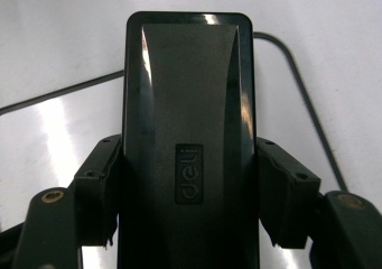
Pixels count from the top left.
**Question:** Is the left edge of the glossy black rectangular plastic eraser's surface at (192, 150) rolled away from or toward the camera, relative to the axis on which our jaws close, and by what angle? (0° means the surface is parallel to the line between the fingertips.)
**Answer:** Away from the camera by 3°

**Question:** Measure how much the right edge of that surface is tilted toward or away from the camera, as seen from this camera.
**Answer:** Away from the camera by 5°

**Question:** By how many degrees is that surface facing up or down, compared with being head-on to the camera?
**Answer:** Up by 3°

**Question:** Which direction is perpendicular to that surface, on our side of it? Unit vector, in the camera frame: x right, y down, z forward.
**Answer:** (0.09, -0.11, -0.99)

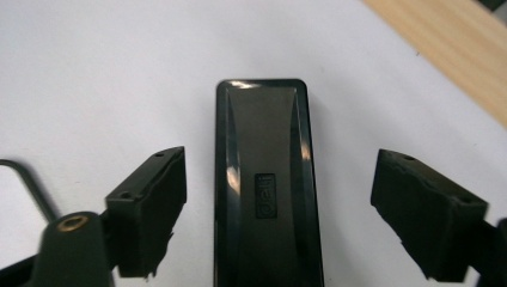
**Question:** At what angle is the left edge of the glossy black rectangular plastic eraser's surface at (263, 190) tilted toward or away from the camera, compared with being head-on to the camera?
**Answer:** Toward the camera by 2°

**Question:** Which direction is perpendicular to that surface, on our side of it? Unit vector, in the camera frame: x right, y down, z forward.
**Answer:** (0.00, -0.27, -0.96)

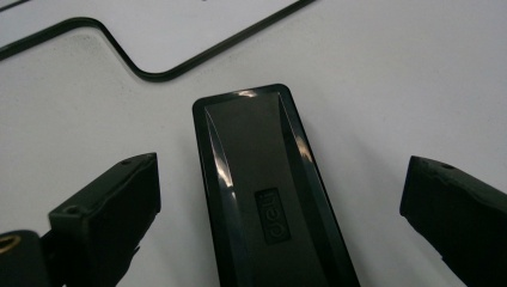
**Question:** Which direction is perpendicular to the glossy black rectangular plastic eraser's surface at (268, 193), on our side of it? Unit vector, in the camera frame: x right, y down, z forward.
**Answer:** (0.00, -0.41, -0.91)

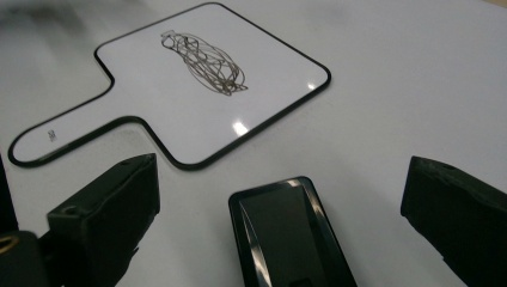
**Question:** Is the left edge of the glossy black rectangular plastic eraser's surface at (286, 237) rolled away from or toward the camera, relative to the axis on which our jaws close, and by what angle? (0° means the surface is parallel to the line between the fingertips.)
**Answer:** Away from the camera by 4°

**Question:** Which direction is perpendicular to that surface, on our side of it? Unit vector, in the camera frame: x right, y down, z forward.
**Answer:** (-0.06, -0.59, -0.80)

